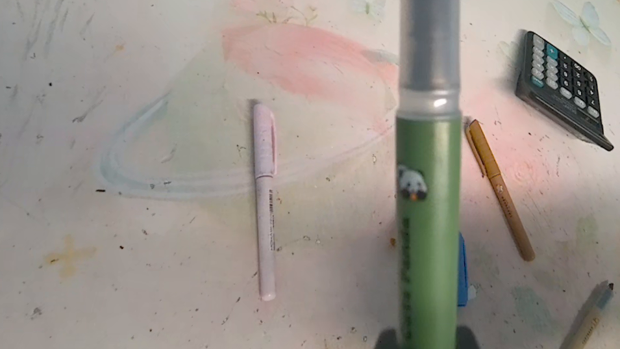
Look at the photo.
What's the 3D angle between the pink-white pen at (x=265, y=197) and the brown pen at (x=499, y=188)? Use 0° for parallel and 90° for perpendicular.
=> 15 degrees
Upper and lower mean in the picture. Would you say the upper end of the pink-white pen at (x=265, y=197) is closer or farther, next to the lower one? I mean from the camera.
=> farther
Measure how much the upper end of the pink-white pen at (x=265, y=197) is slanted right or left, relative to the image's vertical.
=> 1 degree left
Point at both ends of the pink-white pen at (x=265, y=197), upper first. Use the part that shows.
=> (x=264, y=102) and (x=266, y=300)
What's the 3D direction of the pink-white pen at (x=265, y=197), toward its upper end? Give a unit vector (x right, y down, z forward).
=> [-0.08, -0.96, 0.28]
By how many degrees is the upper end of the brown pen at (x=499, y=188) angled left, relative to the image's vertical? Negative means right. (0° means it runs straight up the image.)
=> 24
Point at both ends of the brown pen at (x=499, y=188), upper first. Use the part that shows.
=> (x=468, y=121) and (x=531, y=260)
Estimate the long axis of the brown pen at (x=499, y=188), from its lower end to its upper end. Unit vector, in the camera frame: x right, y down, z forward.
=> [-0.34, -0.91, 0.24]
